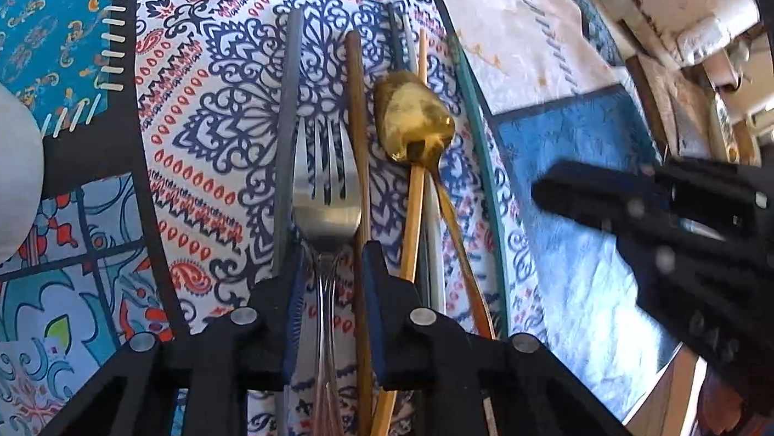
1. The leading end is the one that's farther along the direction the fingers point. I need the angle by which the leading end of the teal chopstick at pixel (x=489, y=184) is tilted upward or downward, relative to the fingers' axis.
Up by 63°
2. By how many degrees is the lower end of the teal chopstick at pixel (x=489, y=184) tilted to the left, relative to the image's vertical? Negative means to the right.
-10
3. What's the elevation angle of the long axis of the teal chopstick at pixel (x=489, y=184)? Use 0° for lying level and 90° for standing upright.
1°
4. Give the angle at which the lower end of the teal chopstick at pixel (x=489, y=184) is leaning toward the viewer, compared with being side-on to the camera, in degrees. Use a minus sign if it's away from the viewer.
6
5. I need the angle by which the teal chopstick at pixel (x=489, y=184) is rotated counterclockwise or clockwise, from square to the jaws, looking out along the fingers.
CCW by 8°
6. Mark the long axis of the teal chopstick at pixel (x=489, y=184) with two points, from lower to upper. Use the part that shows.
(x=506, y=337) and (x=451, y=34)
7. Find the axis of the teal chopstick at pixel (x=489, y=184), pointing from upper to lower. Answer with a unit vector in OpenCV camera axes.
[0.14, 0.99, -0.04]
